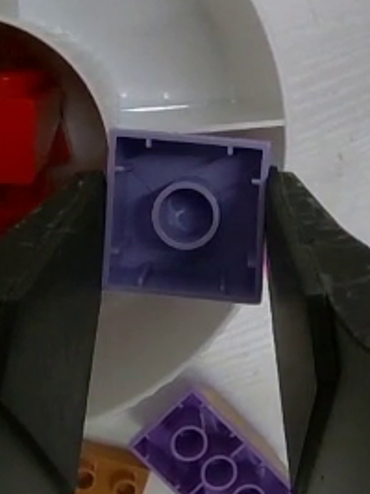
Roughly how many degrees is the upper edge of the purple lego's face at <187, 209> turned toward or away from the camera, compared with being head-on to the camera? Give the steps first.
Normal (right, down, forward): [-0.07, 0.15, -0.99]
Result: 6° toward the camera
